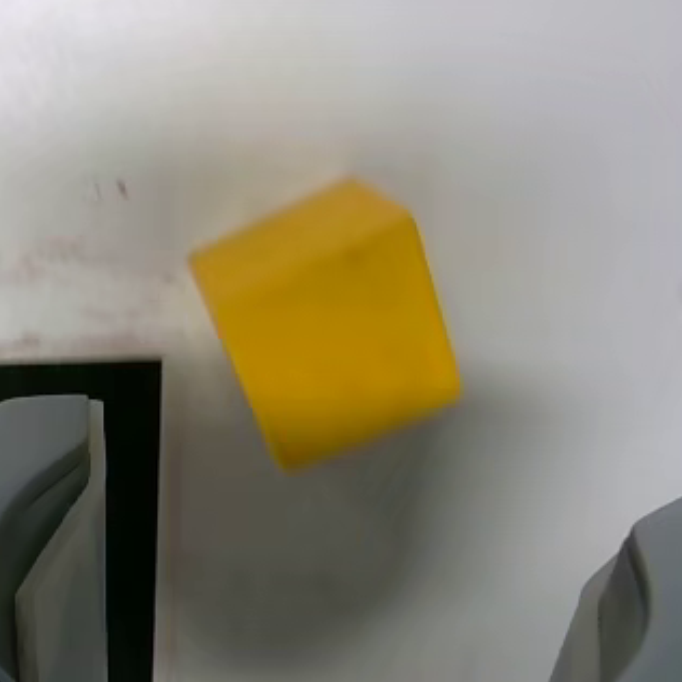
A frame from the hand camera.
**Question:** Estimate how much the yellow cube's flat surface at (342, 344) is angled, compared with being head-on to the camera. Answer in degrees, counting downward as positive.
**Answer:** 19

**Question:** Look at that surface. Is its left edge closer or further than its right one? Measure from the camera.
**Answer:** closer

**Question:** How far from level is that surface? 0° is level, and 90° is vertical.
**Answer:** 2°

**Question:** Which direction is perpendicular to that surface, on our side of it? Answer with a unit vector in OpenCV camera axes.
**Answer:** (0.28, 0.30, -0.91)

